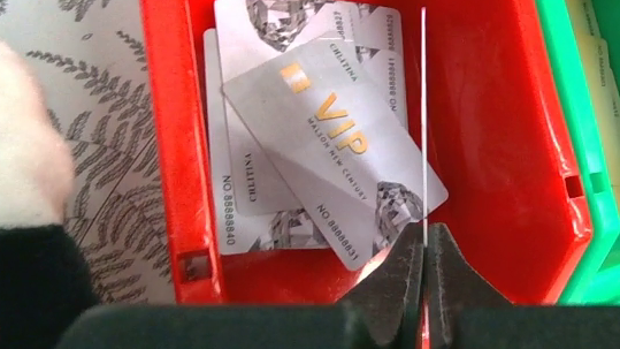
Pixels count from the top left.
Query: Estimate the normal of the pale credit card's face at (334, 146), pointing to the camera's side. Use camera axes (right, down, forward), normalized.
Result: [0.18, -0.21, -0.96]
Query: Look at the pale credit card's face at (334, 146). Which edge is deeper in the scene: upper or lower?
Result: The upper edge
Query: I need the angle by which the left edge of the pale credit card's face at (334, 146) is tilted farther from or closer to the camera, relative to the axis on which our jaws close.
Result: 24 degrees closer to the camera
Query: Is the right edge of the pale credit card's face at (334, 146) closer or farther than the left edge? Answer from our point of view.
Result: Farther
